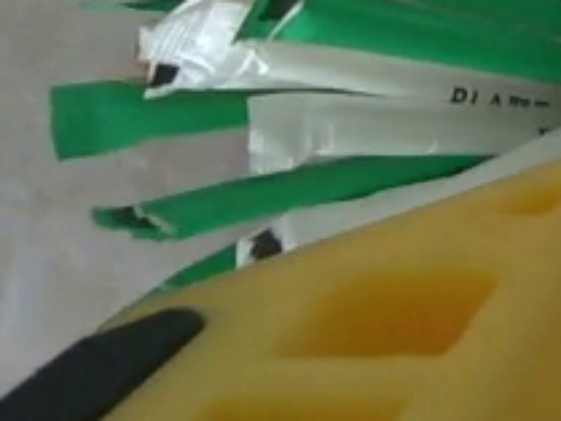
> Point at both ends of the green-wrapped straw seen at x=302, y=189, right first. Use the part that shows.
x=481, y=154 and x=92, y=232
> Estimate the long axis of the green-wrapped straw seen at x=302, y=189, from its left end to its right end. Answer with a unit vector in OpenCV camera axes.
x=0.97, y=-0.13, z=0.22
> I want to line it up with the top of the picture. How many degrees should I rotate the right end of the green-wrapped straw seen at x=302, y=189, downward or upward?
Turn it downward by 11 deg.
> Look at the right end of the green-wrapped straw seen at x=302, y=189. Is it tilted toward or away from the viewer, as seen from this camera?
Away from the viewer.
